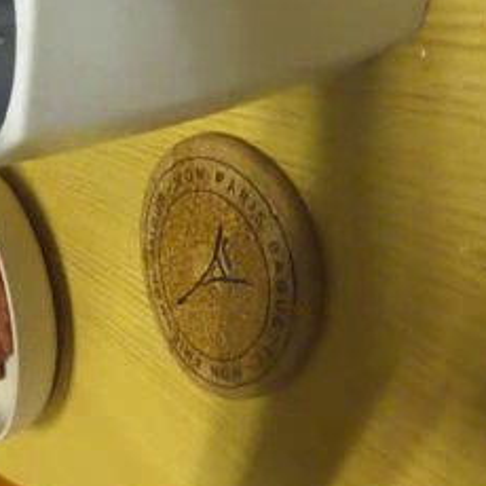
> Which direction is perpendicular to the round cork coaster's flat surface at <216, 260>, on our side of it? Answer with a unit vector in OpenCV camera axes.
(-0.74, 0.22, -0.64)
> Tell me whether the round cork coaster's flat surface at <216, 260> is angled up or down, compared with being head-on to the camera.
down
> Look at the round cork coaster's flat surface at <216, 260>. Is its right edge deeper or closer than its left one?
closer
